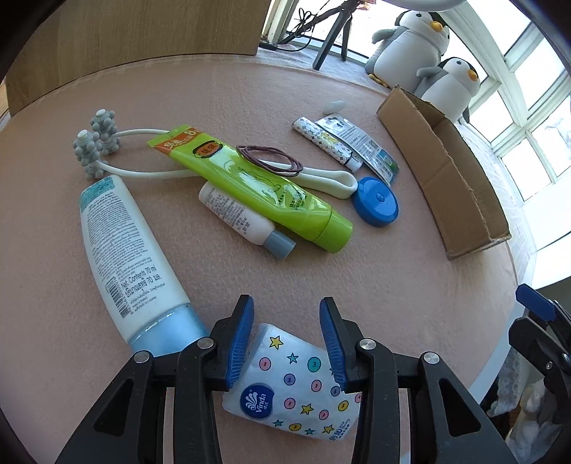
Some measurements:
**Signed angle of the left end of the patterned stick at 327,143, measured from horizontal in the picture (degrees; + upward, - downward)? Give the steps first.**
Ends: left 295,120; right 358,168
Result: 37

